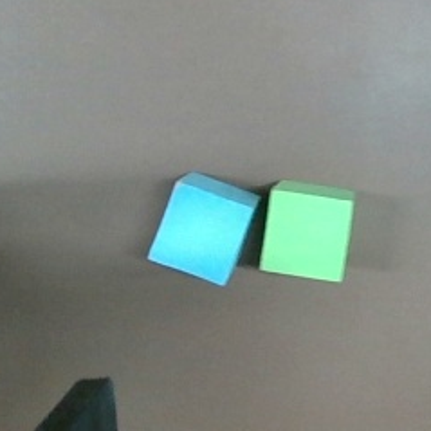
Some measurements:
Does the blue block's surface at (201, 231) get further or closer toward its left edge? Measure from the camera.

further

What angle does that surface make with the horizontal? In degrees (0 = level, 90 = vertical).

1 degree

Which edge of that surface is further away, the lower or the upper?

the lower edge

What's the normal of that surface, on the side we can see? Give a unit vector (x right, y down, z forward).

[-0.18, 0.15, -0.97]

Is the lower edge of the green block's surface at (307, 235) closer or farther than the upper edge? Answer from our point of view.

farther

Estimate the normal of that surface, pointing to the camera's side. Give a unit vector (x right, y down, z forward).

[-0.19, 0.15, -0.97]

